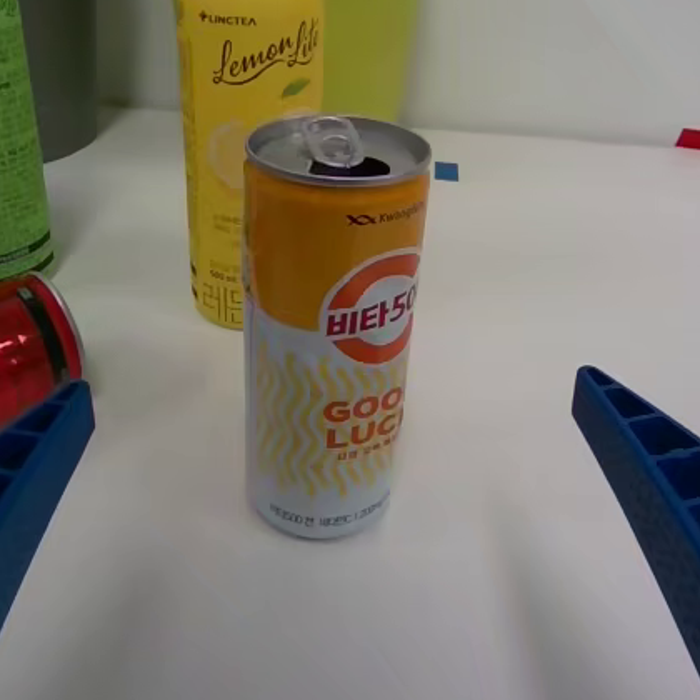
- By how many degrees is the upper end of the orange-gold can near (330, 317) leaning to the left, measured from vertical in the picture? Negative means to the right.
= -4
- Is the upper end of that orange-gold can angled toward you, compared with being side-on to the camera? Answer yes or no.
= Yes
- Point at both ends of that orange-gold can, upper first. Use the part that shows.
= (345, 116) and (314, 537)
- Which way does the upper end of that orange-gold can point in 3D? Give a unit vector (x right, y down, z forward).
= [0.08, -0.81, -0.58]
